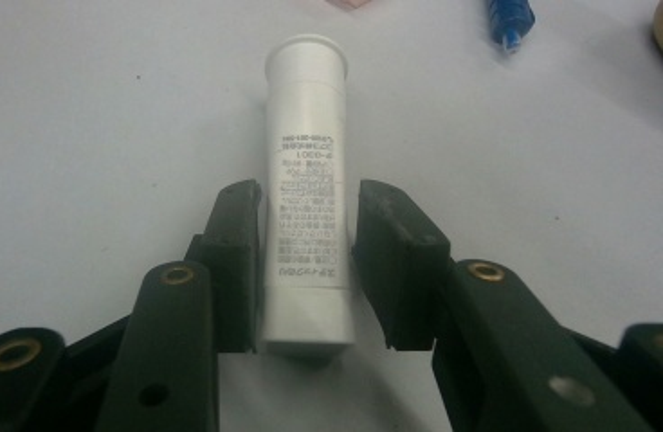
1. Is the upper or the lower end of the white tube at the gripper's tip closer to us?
Lower.
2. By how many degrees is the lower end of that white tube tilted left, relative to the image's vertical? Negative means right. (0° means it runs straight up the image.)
-1
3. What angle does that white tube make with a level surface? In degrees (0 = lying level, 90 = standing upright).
8 deg.
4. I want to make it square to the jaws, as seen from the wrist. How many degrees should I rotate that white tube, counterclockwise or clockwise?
0 deg.
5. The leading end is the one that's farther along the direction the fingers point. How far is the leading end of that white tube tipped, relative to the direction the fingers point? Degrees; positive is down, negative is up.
-51
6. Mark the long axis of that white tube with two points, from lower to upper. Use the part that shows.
(309,355) and (303,35)
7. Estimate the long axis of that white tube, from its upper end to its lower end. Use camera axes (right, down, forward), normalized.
x=0.04, y=0.93, z=-0.36
